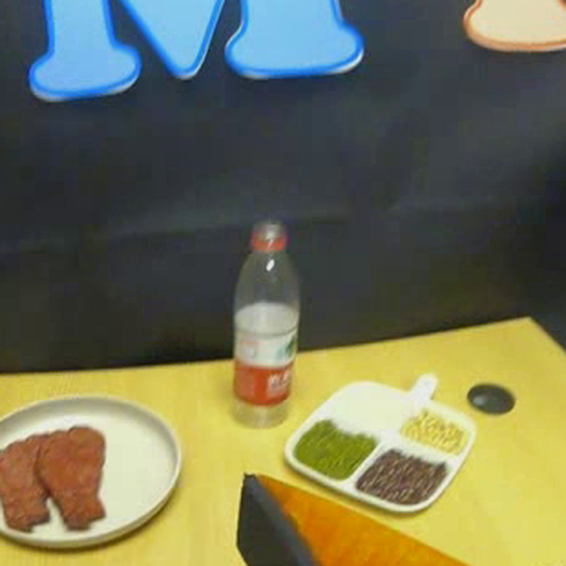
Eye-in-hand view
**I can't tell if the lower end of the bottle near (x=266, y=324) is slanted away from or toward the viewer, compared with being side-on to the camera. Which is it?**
away from the viewer

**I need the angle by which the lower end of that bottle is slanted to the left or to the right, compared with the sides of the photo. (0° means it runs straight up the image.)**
to the left by 2 degrees

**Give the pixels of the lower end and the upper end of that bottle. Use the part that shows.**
(x=259, y=426) and (x=268, y=221)

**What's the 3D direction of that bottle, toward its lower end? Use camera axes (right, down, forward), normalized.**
(-0.02, 0.97, 0.26)

